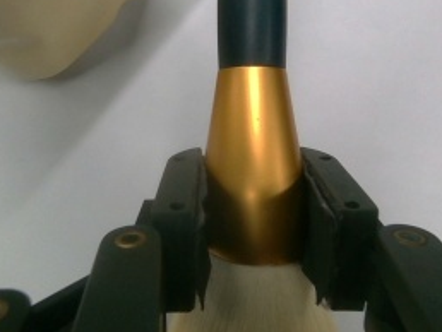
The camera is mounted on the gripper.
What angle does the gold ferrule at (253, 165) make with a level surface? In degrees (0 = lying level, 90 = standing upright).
11°

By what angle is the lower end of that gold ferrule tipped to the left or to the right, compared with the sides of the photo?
0°

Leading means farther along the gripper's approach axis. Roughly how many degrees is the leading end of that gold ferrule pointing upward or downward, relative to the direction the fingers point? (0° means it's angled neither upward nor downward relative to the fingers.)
73° upward

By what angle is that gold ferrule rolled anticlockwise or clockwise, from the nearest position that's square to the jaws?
0°

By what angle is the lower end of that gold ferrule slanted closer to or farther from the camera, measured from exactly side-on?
2° farther from the camera

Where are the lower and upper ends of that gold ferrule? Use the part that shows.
(254, 264) and (253, 67)

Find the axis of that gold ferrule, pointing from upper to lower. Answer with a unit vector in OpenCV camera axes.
x=0.01, y=1.00, z=0.04

